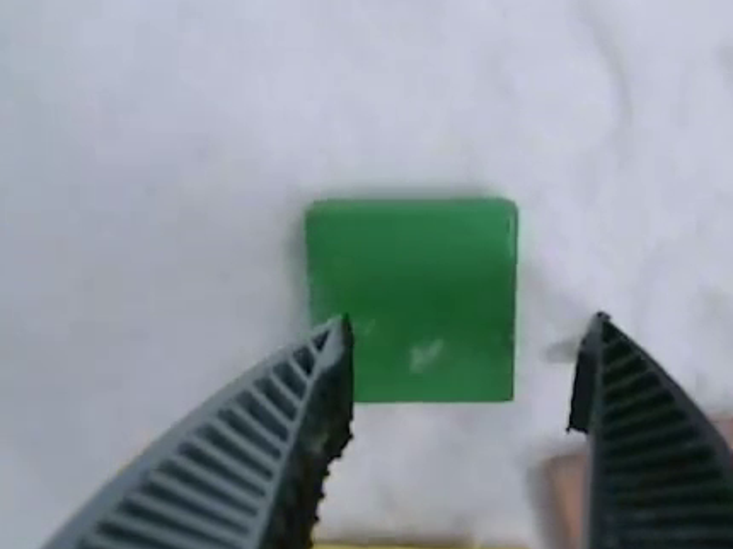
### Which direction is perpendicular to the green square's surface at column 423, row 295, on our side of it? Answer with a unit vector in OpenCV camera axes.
[-0.09, 0.28, -0.95]

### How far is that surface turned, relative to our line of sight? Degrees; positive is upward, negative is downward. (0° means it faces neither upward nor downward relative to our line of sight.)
-18

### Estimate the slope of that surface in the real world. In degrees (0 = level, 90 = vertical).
1°

